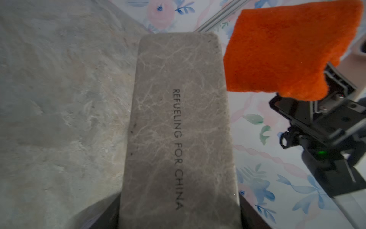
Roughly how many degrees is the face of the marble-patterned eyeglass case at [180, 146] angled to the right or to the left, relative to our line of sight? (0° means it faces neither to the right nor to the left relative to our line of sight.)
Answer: 0 degrees.
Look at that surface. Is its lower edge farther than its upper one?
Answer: No.
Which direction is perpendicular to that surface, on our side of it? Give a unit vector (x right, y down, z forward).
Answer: (0.01, -0.38, -0.92)
